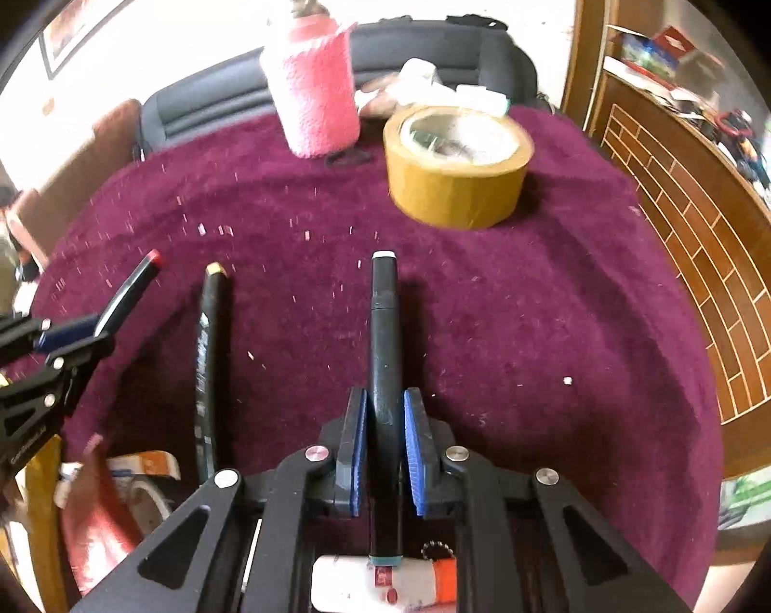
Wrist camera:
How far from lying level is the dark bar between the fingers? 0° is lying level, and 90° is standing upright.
0 deg
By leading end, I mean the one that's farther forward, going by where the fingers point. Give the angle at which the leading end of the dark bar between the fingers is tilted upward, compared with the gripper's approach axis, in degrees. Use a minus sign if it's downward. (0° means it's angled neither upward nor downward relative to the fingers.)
46
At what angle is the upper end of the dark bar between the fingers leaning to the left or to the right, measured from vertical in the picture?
0 deg
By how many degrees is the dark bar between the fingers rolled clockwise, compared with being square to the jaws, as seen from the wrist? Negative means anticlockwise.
0
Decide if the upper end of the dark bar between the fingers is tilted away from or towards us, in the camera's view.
Away
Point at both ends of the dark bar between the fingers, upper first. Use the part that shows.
x=385, y=251 and x=385, y=565
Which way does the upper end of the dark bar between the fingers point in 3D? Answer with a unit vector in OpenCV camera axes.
(0.00, -0.86, 0.52)
